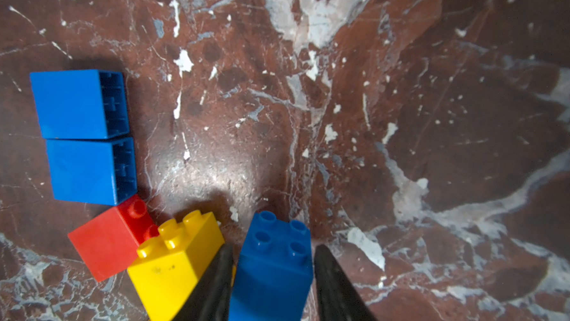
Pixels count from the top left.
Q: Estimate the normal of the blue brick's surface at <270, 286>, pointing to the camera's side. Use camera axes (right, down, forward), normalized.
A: x=-0.01, y=0.21, z=-0.98
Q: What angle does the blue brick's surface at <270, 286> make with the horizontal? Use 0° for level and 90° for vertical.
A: 6 deg
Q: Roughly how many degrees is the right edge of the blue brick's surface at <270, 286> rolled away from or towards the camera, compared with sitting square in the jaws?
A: Towards by 5 deg
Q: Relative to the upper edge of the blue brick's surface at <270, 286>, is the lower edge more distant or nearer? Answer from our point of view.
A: More distant
